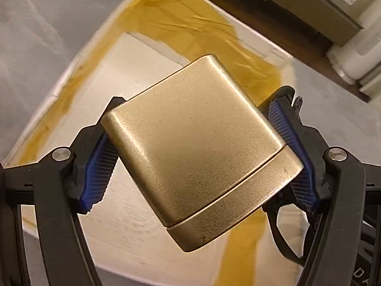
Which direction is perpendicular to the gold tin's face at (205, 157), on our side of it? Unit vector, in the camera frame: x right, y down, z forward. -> [-0.03, -0.19, -0.98]
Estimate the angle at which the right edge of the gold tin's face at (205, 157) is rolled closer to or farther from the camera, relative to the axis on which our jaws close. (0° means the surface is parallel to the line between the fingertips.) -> closer by 1 deg
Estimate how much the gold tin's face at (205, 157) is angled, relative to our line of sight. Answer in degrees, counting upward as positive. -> 7
